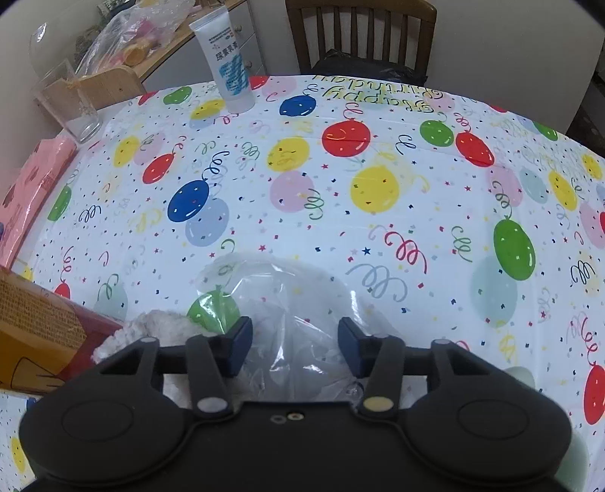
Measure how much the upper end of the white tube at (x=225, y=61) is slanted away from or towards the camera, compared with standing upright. Away by 4°.
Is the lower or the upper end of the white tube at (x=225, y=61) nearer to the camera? Upper.
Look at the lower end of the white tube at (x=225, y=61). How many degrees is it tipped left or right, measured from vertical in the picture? Right by 20°.
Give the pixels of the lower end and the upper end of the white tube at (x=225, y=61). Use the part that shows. (x=243, y=112) and (x=206, y=11)
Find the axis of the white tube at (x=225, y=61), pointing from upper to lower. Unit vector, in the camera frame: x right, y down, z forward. [0.16, 0.52, 0.84]
